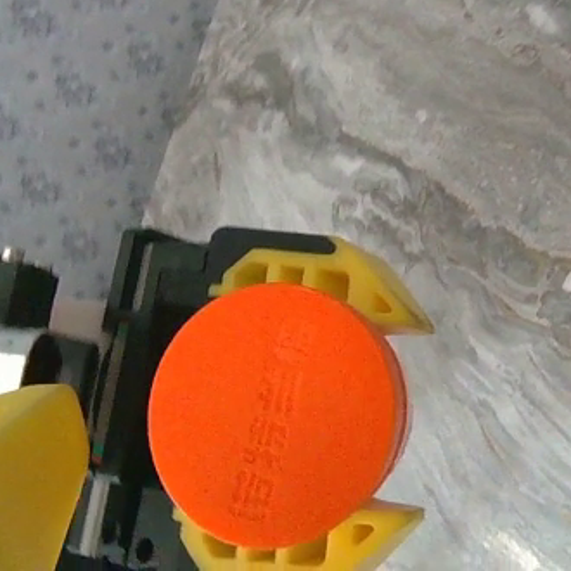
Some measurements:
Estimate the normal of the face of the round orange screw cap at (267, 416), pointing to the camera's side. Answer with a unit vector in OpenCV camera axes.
[-0.16, -0.13, -0.98]
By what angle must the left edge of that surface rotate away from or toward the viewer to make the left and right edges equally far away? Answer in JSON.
{"turn": "toward", "degrees": 11}
